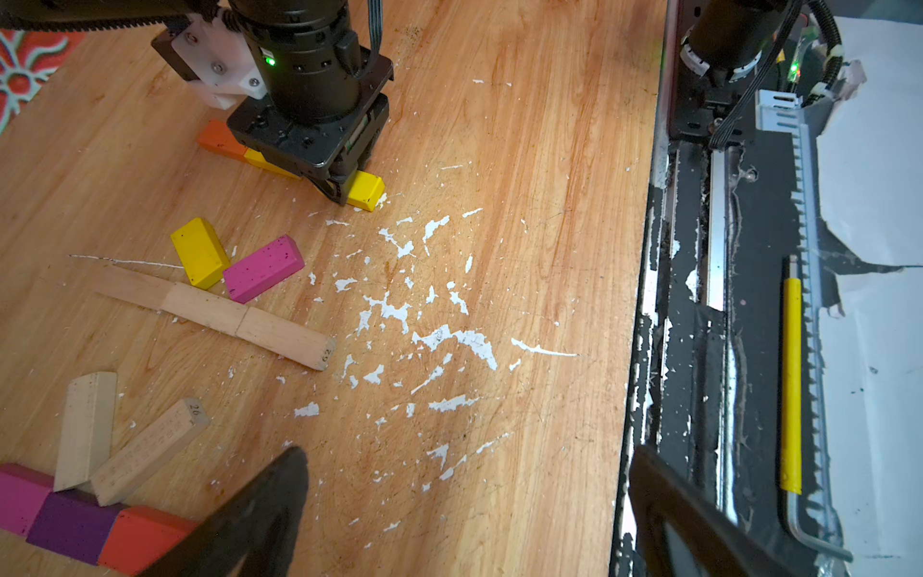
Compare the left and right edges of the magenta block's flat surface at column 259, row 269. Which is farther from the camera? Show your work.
Normal (right, down, forward): x=-0.09, y=-0.28, z=-0.96
Result: The left edge
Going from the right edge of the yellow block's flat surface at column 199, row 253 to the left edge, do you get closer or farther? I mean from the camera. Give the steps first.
Normal (right, down, forward): x=-0.09, y=-0.29, z=-0.95
Result: Farther
